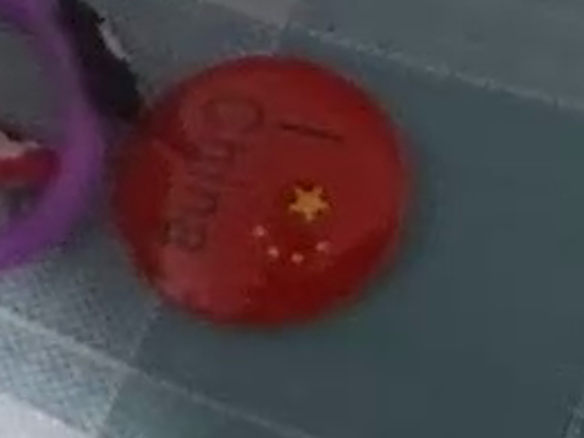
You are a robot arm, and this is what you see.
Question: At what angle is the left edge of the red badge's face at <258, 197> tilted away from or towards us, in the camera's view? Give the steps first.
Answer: Normal (right, down, forward): x=-0.21, y=-0.13, z=-0.97
Result: 13 degrees away from us

